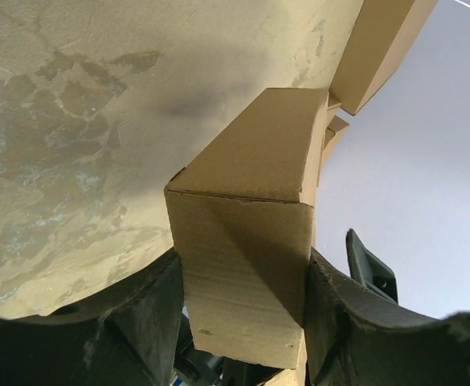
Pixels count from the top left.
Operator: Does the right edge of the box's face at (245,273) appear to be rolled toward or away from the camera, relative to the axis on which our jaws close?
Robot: toward
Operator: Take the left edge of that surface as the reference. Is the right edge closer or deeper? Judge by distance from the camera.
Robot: closer
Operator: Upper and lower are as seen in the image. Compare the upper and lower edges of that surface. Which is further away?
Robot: lower
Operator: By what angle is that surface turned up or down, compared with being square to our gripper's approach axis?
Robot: 19° up
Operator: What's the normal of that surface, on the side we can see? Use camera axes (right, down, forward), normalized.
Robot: (-0.29, 0.46, -0.84)
